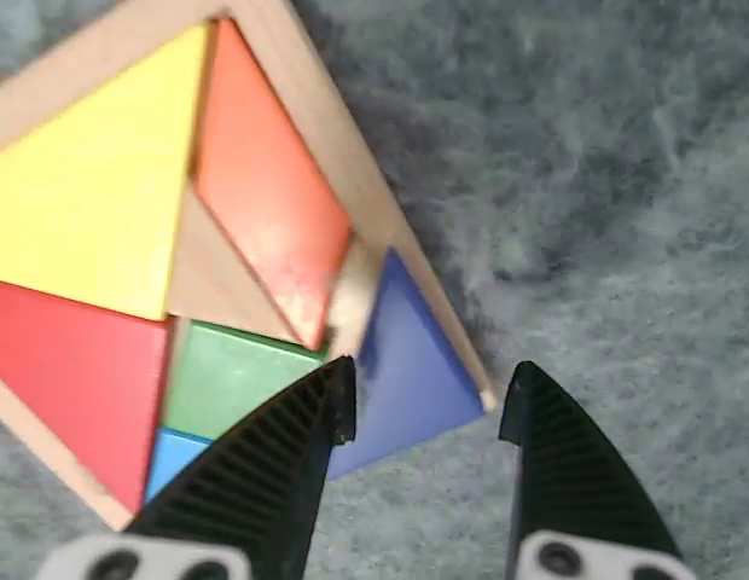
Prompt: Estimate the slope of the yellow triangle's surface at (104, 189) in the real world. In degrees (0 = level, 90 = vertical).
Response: 2 degrees

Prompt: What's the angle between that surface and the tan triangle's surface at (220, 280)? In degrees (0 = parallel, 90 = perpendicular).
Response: 2 degrees

